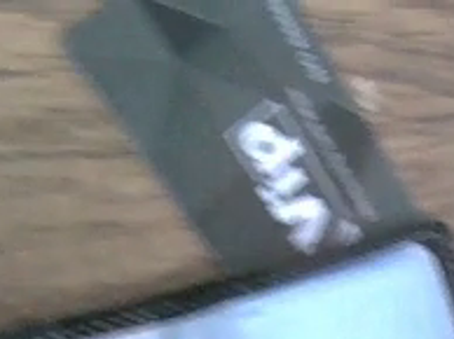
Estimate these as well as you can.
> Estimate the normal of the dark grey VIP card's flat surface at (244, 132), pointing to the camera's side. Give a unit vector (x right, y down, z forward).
[0.55, -0.29, -0.78]
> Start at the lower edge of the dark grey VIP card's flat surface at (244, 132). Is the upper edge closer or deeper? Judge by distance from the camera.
Deeper
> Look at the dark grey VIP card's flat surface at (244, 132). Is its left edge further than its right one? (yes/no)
No
